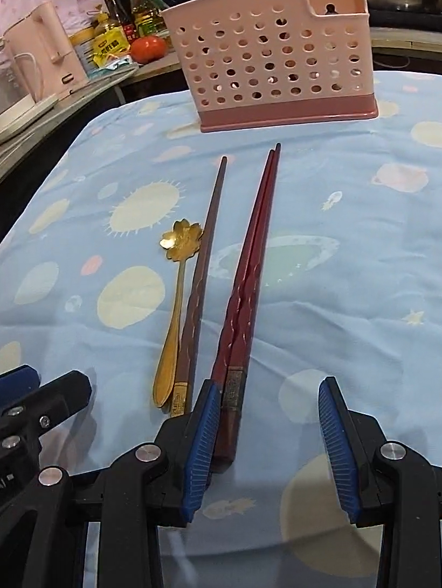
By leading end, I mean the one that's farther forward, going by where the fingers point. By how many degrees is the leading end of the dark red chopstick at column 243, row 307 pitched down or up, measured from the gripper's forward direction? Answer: up by 40°
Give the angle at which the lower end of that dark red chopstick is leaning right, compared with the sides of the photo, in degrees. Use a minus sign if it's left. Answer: -10
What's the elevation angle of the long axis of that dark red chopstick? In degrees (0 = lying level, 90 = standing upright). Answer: 0°
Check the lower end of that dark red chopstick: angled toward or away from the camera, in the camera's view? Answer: toward
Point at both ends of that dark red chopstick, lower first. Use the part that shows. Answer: column 217, row 472 and column 273, row 143
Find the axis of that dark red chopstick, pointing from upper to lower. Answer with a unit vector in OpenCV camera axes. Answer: [-0.18, 0.79, -0.59]
